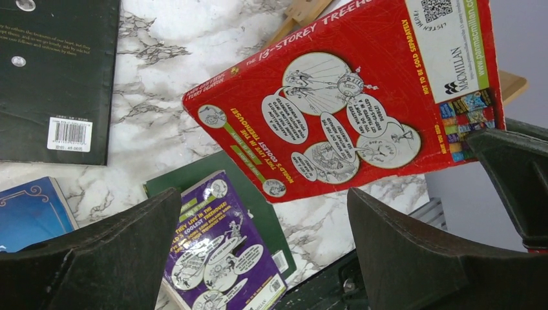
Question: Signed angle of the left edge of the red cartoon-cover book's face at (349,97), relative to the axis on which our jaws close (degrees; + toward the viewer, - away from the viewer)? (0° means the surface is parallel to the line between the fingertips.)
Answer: -13

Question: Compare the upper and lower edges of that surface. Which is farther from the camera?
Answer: Lower.

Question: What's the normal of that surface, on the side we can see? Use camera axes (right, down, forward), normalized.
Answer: x=-0.22, y=0.68, z=-0.70

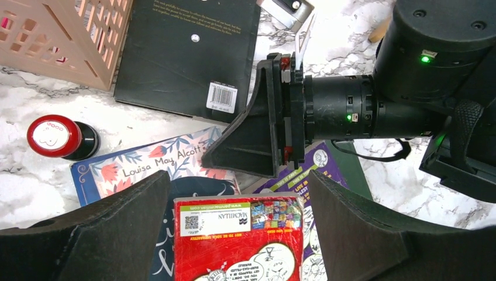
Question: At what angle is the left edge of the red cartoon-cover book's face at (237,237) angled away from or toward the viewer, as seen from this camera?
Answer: 12 deg toward.

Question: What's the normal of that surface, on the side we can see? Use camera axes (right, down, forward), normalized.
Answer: x=0.23, y=-0.04, z=-0.97

